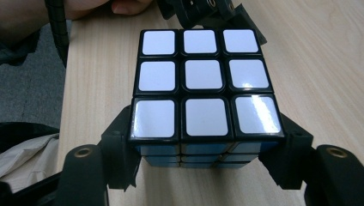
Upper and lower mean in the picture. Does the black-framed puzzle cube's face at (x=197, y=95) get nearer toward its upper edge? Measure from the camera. No
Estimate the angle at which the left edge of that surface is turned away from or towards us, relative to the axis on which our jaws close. 1° away
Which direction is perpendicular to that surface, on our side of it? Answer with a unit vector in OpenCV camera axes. x=-0.01, y=-0.44, z=-0.90
